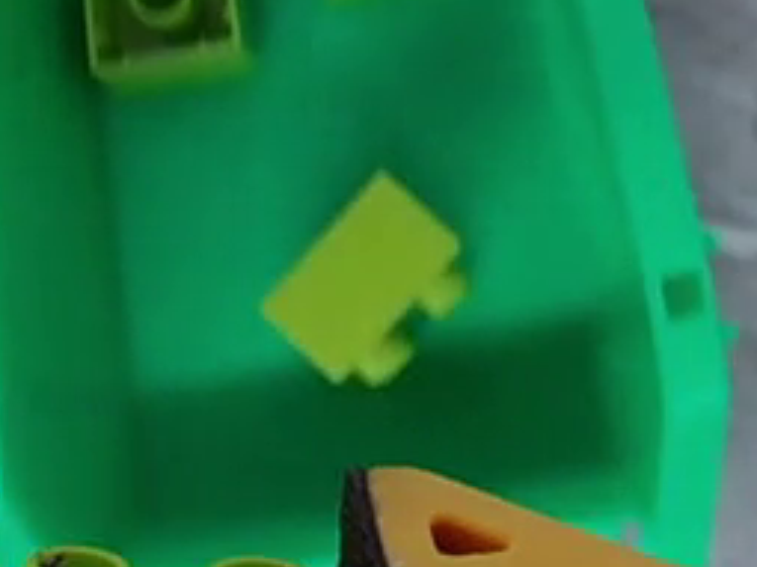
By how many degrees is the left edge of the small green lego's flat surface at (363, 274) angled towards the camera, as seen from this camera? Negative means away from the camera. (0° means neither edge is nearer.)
-4
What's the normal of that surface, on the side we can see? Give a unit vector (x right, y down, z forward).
(-0.06, -0.03, -1.00)
